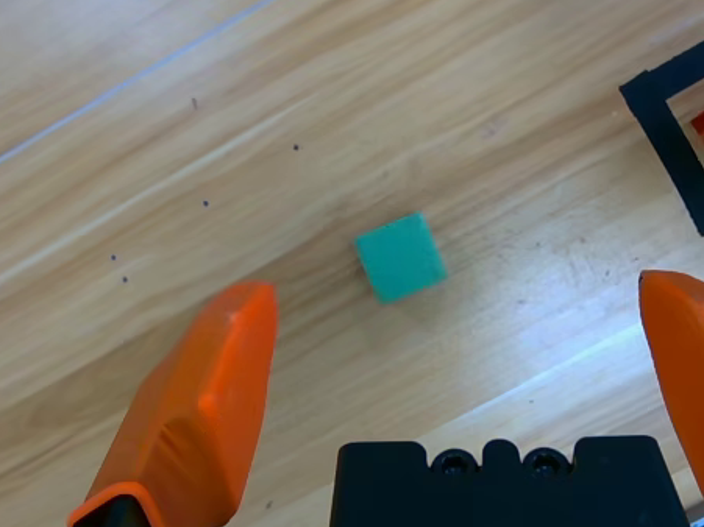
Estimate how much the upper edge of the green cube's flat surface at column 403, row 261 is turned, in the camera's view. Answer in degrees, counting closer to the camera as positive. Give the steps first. Normal (right, down, forward): x=-0.15, y=0.00, z=-0.99
Result: 0
